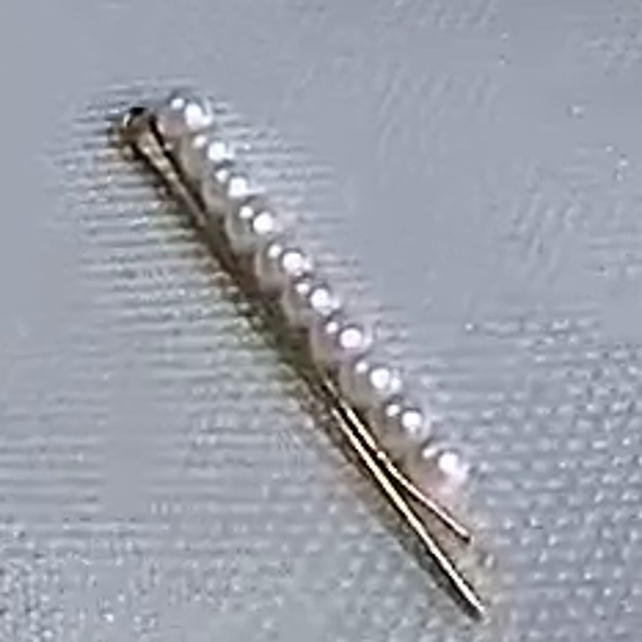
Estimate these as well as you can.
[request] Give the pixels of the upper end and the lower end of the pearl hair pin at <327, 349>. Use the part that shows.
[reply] <151, 92> and <511, 600>
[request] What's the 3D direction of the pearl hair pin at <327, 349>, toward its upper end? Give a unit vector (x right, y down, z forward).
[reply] x=-0.49, y=-0.70, z=0.51
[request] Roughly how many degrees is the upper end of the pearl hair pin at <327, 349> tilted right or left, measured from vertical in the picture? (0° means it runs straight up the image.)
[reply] left by 35 deg
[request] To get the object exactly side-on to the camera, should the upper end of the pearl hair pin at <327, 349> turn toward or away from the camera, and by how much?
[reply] turn it toward the camera by 31 deg
